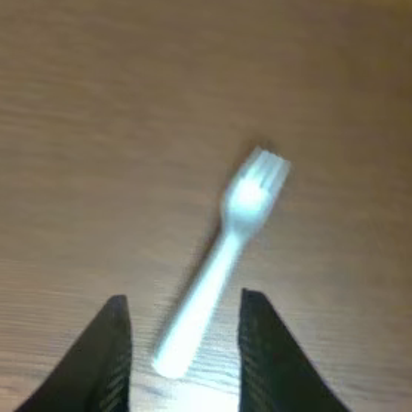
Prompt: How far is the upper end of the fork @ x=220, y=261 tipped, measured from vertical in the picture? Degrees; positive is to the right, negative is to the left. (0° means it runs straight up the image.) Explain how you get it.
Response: Ends: upper x=273, y=154; lower x=163, y=376
Result: 26

